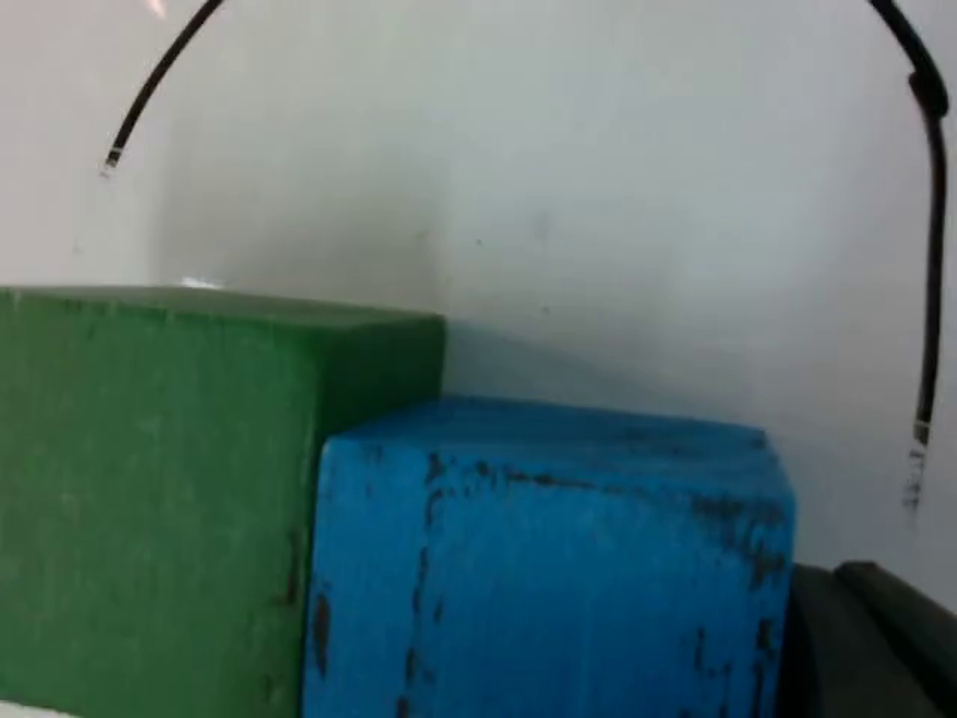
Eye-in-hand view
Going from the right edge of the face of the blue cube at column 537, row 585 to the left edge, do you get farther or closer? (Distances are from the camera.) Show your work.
Normal (right, down, forward): [-0.24, 0.01, -0.97]
Result: Farther
